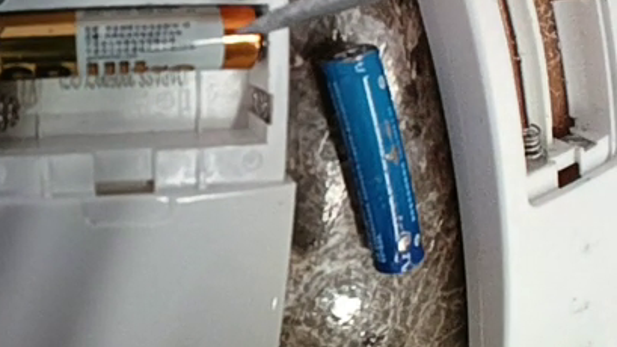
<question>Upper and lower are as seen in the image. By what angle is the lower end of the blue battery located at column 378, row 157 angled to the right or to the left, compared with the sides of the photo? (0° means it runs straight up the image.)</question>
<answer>13 degrees right</answer>
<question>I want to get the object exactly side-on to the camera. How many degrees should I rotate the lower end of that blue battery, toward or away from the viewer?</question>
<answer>Turn it 24 degrees toward the viewer</answer>
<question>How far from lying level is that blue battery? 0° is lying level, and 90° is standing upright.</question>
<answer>1 degree</answer>
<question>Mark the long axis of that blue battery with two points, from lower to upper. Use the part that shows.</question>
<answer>column 402, row 273 and column 347, row 44</answer>
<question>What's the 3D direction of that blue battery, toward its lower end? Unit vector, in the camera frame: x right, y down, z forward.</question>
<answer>x=0.27, y=0.89, z=0.38</answer>
